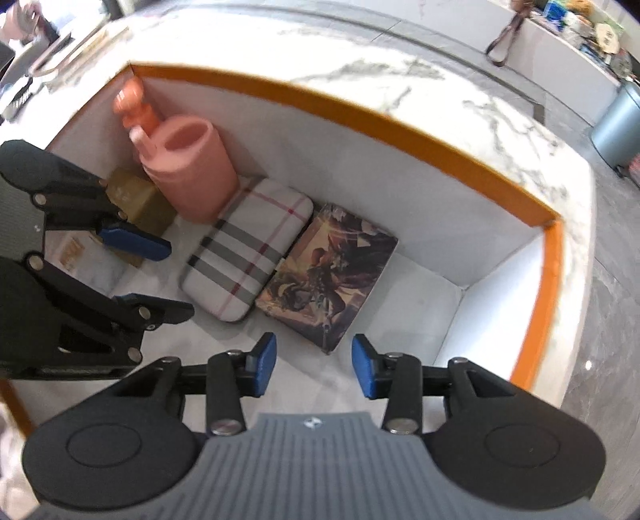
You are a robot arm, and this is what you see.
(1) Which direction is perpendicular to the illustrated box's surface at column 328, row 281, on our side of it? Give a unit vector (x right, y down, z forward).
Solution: x=-0.02, y=-0.32, z=-0.95
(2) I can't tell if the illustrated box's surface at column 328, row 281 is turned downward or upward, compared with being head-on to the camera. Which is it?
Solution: Up.
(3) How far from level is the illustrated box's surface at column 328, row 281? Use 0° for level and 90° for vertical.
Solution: 2°.
